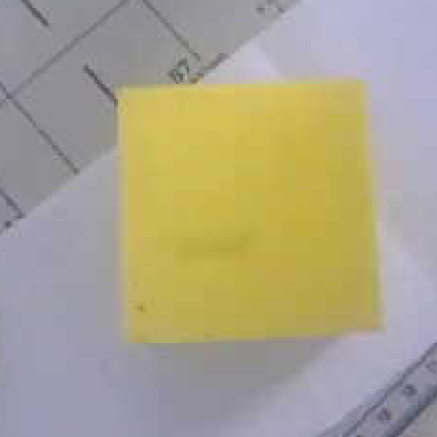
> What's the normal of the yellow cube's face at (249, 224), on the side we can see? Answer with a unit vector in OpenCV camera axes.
[0.02, -0.11, -0.99]
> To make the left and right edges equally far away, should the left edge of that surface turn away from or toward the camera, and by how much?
Turn it 3 deg away from the camera
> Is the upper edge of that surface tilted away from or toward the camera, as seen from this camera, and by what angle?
6 deg away
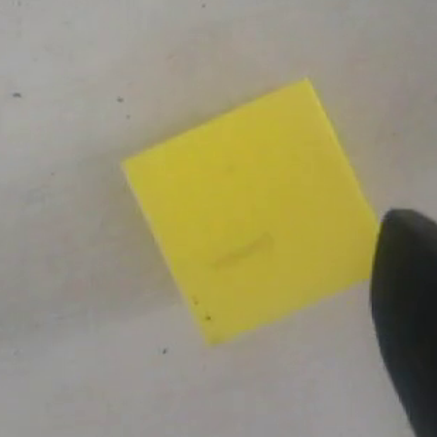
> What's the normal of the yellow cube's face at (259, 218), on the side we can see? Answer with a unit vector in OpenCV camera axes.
[0.04, 0.07, -1.00]
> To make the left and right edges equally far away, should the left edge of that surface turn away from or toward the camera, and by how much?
Turn it 6 deg away from the camera
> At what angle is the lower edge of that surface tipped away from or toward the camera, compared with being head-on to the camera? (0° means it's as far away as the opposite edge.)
4 deg away
